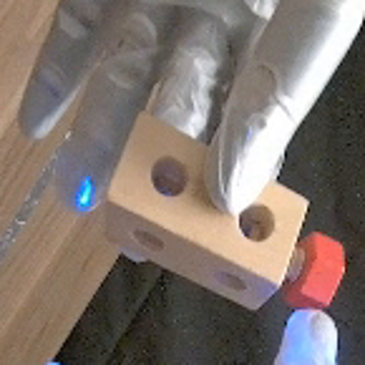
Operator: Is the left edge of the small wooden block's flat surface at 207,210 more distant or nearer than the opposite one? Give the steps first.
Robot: Normal (right, down, forward): (0.09, -0.53, -0.84)
Result: Nearer
